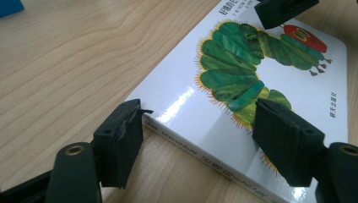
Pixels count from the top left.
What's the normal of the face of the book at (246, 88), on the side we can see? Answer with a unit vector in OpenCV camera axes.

[0.16, -0.51, -0.84]

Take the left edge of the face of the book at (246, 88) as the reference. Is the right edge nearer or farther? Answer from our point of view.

Farther

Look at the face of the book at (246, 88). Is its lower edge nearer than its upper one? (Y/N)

Y

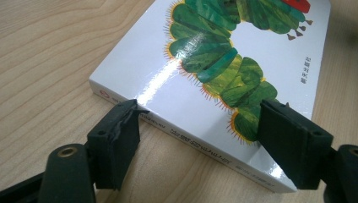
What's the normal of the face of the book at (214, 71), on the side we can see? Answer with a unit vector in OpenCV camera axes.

[0.20, -0.40, -0.89]

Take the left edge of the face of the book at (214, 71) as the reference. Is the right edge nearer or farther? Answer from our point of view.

Farther

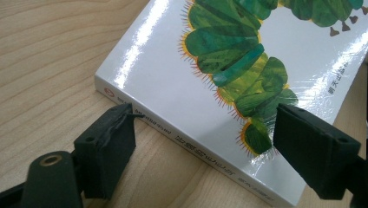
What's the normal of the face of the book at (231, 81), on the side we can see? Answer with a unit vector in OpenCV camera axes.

[0.16, -0.21, -0.96]

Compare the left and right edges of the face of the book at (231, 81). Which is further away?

Right

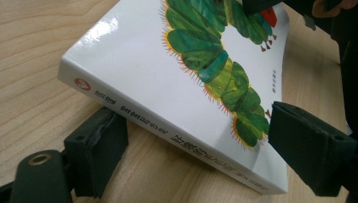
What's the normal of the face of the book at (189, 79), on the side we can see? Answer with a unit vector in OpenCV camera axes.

[0.49, -0.33, -0.81]

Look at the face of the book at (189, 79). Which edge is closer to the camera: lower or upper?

Lower

